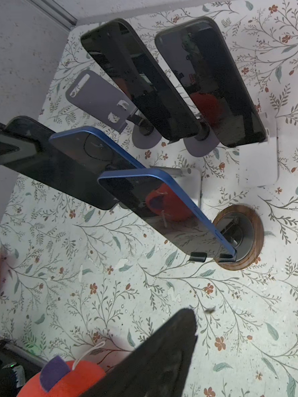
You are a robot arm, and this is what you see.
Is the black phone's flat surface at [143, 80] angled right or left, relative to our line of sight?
left

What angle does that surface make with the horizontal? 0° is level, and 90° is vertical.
64 degrees

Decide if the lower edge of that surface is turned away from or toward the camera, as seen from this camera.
away

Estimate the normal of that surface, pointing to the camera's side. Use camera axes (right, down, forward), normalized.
x=-0.40, y=0.79, z=-0.46

